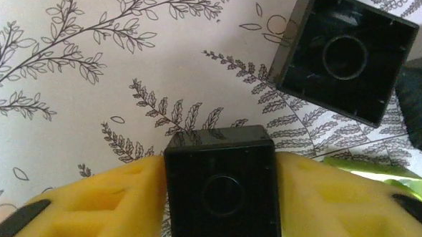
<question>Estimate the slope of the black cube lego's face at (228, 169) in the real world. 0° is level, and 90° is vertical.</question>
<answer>2°</answer>
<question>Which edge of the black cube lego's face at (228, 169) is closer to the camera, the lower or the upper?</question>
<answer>the upper edge</answer>
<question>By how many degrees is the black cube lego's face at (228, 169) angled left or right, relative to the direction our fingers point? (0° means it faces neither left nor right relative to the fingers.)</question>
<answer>0°</answer>
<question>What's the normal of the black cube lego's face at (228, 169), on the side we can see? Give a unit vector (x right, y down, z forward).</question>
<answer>[-0.03, 0.19, -0.98]</answer>
